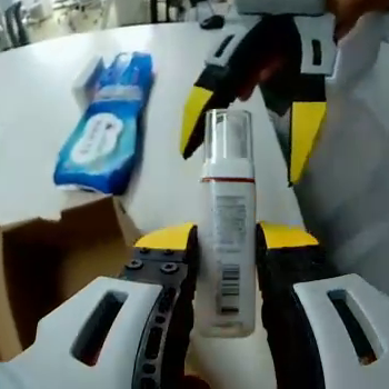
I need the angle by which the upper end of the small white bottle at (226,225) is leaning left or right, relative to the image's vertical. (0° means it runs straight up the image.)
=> Right by 1°.
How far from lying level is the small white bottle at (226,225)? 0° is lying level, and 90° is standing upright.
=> 16°.
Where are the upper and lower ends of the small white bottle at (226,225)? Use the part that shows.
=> (227,110) and (225,336)
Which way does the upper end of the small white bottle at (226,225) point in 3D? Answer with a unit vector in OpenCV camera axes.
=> [0.06, -0.97, 0.22]
